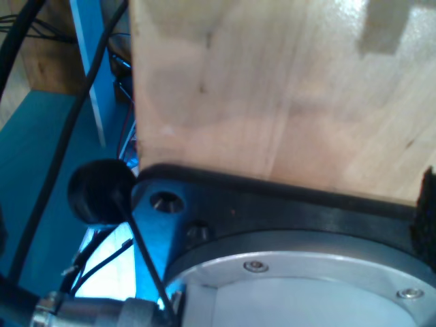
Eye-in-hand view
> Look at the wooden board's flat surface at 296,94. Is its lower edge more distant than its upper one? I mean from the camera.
Yes
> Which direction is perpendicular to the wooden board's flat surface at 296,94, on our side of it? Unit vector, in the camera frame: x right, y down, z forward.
[-0.13, 0.69, -0.71]
